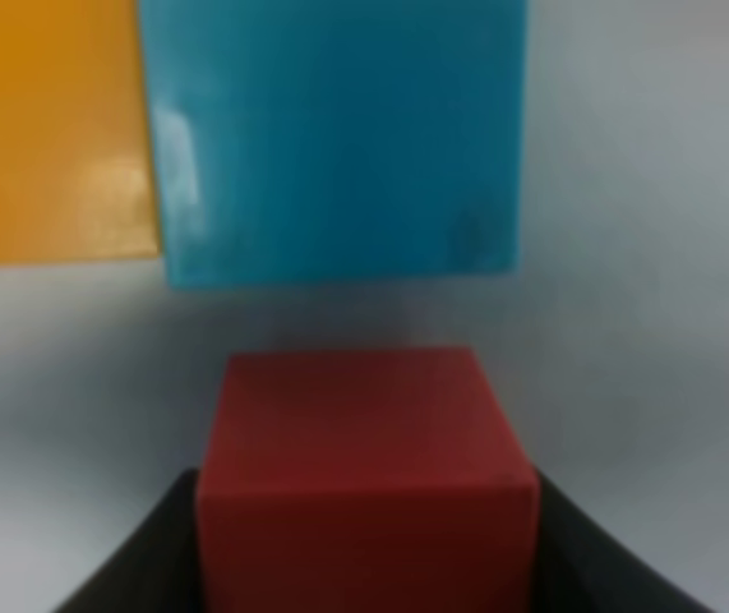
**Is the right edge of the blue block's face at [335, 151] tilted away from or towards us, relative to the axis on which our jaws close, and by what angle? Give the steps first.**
Normal (right, down, forward): [0.10, 0.23, -0.97]
Line between the fingertips: [1.00, 0.01, 0.09]
Result: 1 degree away

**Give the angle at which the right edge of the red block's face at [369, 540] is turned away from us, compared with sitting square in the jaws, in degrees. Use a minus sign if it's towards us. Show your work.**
Normal (right, down, forward): [0.09, 0.33, -0.94]
Line between the fingertips: [1.00, 0.01, 0.09]
Result: 0

